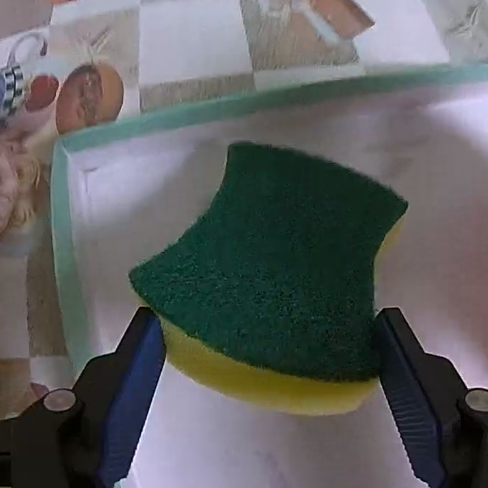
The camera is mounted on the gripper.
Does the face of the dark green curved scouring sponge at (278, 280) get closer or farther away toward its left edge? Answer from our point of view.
closer

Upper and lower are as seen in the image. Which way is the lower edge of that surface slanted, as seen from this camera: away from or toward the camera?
toward

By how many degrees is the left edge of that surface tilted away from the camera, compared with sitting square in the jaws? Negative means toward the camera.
-8

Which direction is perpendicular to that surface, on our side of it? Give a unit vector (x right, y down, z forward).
(0.12, -0.69, -0.71)

